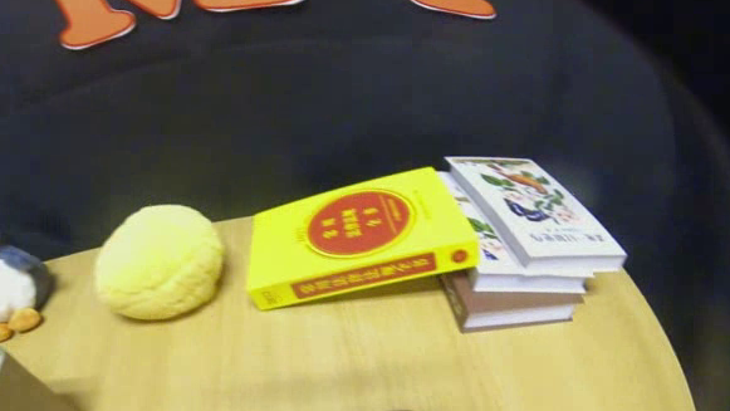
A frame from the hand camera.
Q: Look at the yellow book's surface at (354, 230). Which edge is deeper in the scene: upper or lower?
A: upper
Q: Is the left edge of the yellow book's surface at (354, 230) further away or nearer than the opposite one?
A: further away
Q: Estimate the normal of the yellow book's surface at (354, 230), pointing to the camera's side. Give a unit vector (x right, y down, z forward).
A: [-0.28, -0.79, -0.55]
